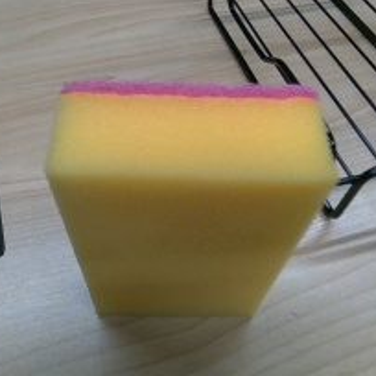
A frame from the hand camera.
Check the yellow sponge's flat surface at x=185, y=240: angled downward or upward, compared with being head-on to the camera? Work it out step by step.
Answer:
Normal (right, down, forward): (0.03, 0.83, -0.56)
Result: downward
